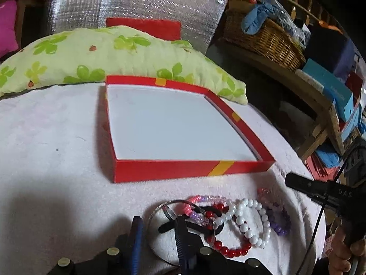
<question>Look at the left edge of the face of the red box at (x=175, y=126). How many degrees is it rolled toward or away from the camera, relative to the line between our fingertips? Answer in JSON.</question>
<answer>{"direction": "toward", "degrees": 13}</answer>
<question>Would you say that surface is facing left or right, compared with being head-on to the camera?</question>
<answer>Right</answer>
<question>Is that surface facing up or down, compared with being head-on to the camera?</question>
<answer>Up</answer>
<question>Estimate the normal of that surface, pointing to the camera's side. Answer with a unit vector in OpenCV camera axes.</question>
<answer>[0.34, -0.76, -0.55]</answer>
